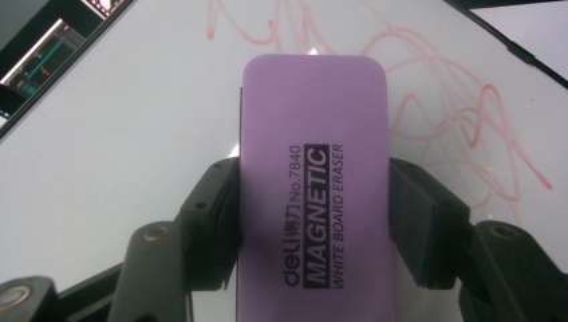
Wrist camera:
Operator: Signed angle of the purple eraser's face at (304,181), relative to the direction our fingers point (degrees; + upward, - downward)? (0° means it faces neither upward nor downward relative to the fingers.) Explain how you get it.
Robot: Normal (right, down, forward): [-0.07, -0.11, -0.99]
Fingers: [0.00, -0.30, 0.95]
Result: 24
